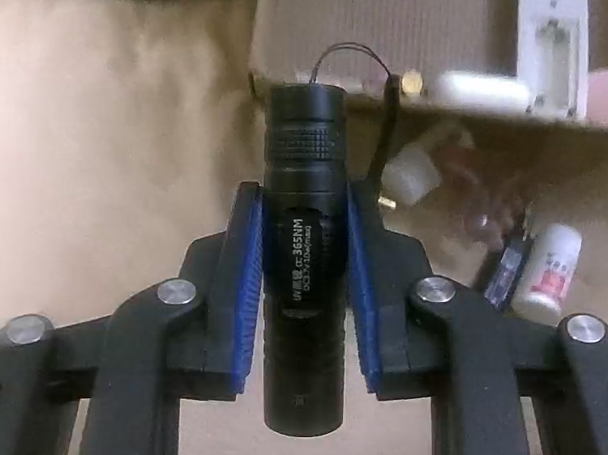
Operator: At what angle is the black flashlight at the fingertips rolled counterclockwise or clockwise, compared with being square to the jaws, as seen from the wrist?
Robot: 0 degrees
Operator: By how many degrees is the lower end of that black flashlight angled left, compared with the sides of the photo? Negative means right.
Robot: 0
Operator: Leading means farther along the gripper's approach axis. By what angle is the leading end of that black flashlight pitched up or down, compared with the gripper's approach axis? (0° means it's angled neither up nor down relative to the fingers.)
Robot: Up by 63 degrees
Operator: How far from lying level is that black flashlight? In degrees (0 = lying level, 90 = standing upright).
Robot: 20 degrees
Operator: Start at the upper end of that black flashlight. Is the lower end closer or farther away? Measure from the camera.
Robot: Farther away
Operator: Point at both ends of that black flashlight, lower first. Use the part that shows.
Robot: (306, 437) and (308, 78)
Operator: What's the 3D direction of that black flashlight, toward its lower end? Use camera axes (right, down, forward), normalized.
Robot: [-0.01, 0.99, 0.13]
